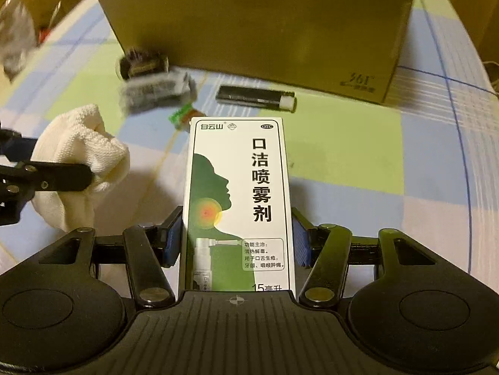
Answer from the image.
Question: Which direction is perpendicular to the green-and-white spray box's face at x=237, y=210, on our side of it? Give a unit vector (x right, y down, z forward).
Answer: x=0.04, y=-0.39, z=-0.92

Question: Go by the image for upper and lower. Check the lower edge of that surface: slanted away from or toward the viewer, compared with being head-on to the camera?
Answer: Toward.

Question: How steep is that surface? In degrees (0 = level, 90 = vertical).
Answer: 8 degrees.

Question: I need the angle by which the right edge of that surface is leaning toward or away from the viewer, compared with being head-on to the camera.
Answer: 0 degrees.

